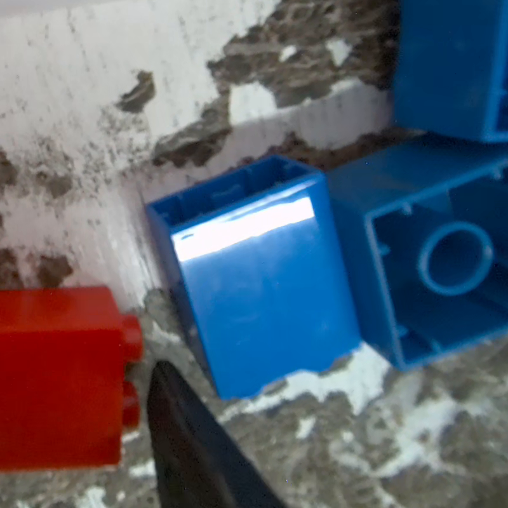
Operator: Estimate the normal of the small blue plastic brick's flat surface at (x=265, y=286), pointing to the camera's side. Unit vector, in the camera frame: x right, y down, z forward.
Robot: x=0.42, y=0.40, z=-0.81
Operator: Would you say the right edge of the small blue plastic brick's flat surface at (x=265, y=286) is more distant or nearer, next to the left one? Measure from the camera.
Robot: More distant
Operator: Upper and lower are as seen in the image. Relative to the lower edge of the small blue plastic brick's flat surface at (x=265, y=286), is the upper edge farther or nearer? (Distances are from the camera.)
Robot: Nearer
